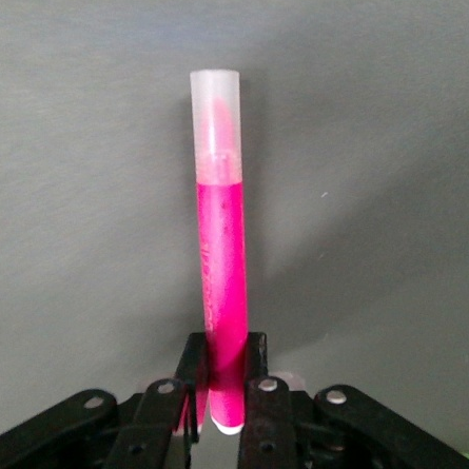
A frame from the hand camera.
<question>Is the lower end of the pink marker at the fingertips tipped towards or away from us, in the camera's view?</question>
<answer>Away</answer>
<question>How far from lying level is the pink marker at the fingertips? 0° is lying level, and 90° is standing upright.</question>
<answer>3 deg</answer>
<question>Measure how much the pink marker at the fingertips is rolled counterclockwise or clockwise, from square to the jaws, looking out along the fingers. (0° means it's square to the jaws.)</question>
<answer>0 deg</answer>
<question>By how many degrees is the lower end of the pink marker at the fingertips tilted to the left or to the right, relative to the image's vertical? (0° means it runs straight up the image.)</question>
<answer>Right by 2 deg</answer>
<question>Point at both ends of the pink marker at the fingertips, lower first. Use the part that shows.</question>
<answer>(229, 434) and (218, 70)</answer>
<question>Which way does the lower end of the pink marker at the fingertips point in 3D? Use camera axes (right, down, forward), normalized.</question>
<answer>x=0.02, y=0.97, z=0.25</answer>
